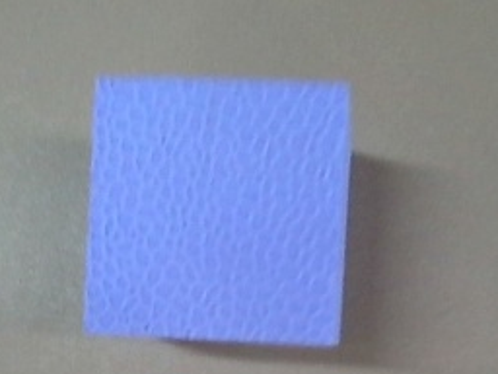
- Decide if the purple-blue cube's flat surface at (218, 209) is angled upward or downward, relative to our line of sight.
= Up.
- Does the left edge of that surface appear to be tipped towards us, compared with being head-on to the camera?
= No.
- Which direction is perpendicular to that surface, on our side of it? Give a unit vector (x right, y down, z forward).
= [-0.13, -0.19, -0.97]
